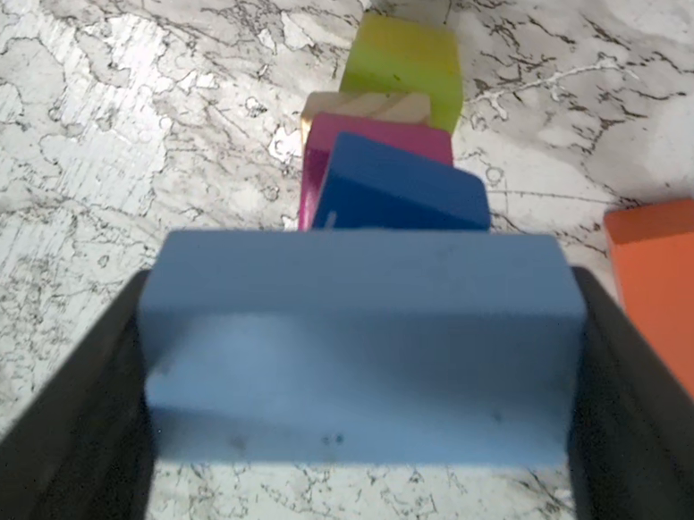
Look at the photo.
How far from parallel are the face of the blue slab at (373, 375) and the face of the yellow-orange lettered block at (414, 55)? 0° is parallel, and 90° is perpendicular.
85 degrees
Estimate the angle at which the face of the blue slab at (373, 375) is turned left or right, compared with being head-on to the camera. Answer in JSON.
{"direction": "right", "degrees": 2}
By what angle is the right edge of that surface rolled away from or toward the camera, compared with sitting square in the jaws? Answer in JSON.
{"direction": "none", "degrees": 0}
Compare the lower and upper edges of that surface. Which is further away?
the lower edge
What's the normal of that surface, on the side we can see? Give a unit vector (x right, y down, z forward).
x=-0.01, y=0.70, z=-0.72
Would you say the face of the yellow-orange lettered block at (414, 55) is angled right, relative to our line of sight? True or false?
true
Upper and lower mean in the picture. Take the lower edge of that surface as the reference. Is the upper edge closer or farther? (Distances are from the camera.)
farther
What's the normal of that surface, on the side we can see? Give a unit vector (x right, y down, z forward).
x=0.22, y=-0.76, z=-0.62
